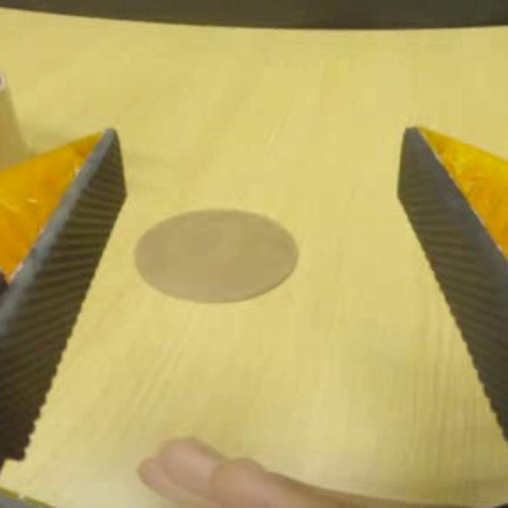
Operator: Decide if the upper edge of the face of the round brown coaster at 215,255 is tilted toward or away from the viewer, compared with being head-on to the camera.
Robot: Away.
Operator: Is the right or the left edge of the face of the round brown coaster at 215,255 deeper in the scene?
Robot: Left.
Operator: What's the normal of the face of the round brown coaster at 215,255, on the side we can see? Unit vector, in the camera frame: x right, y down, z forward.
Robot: [-0.08, -0.64, -0.76]
